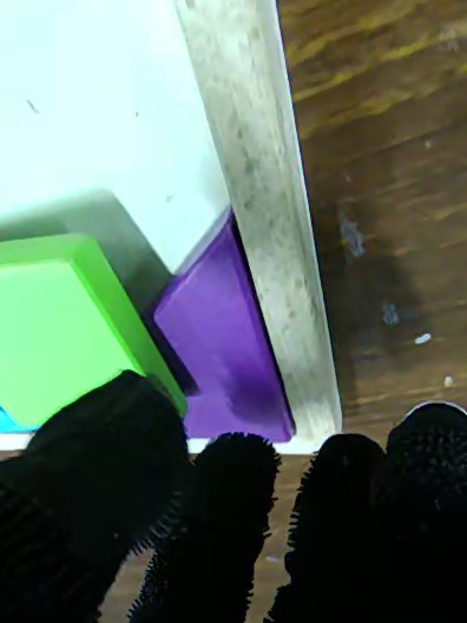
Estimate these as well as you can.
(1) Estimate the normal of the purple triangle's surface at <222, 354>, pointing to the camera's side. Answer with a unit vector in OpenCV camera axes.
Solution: (-0.15, 0.74, -0.66)
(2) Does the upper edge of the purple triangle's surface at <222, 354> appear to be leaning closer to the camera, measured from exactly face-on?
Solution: yes
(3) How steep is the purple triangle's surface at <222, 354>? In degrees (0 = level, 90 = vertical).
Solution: 2 deg
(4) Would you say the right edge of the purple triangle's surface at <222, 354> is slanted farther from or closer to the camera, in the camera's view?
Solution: closer to the camera
